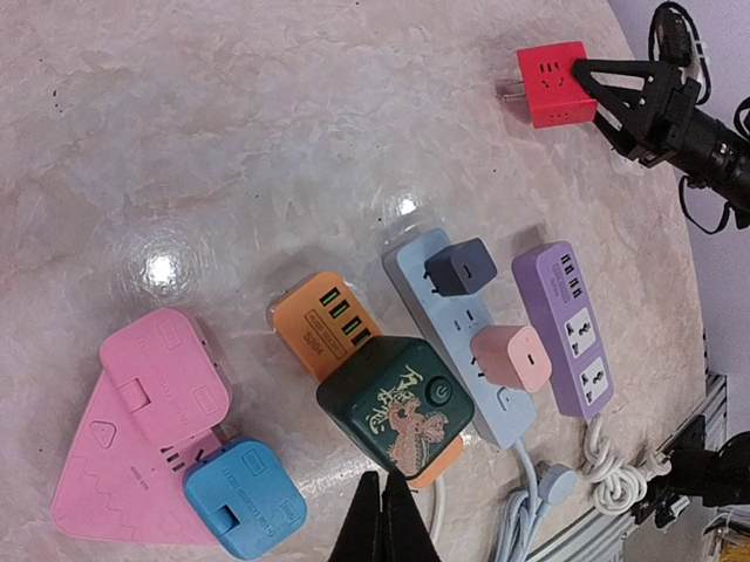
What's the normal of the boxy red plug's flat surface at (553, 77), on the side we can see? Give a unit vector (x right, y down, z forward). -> [-0.42, 0.09, -0.90]
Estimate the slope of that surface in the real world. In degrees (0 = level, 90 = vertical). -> 48 degrees.
